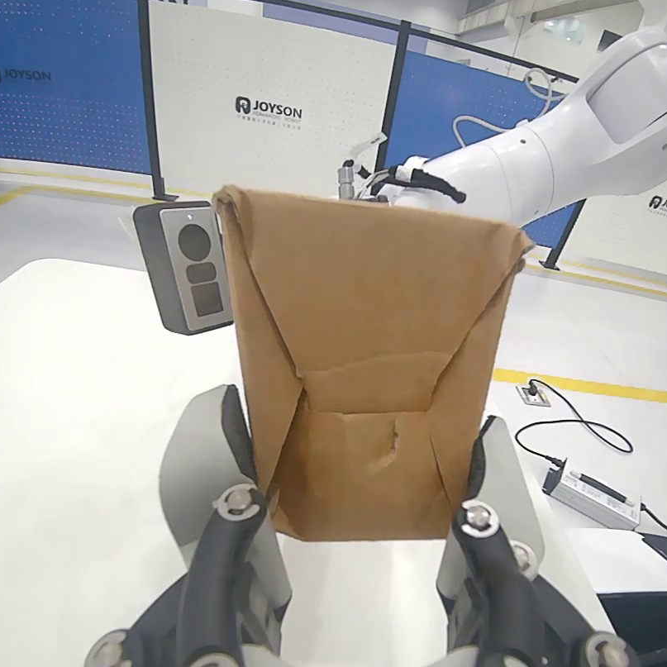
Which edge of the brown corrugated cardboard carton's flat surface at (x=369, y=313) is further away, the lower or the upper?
lower
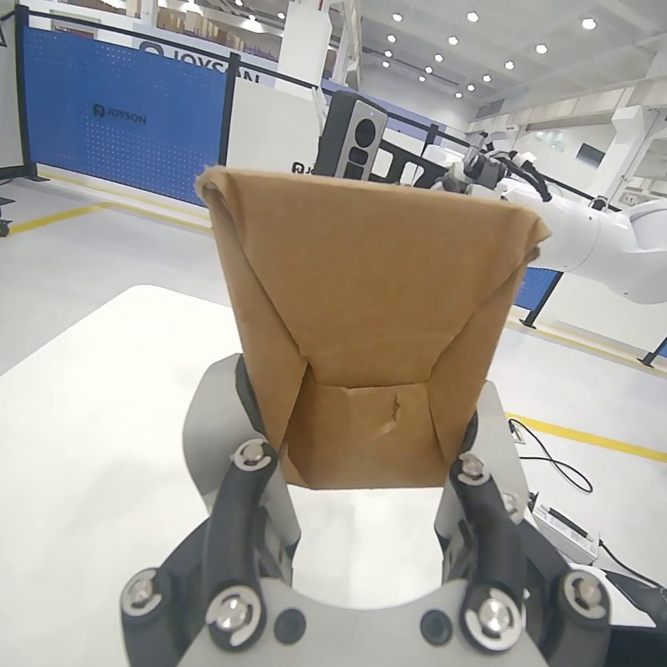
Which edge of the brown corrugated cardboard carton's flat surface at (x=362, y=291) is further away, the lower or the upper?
lower
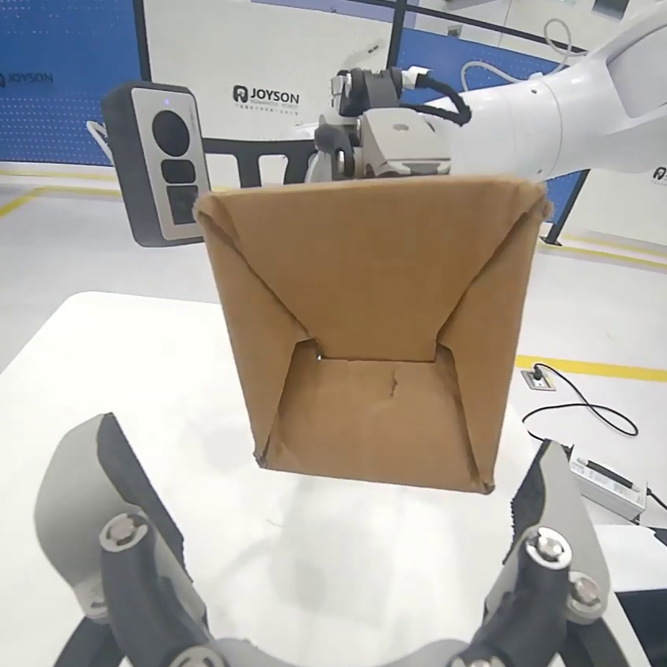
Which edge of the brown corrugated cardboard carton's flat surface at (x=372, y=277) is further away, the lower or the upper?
lower
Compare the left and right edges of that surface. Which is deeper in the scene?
left
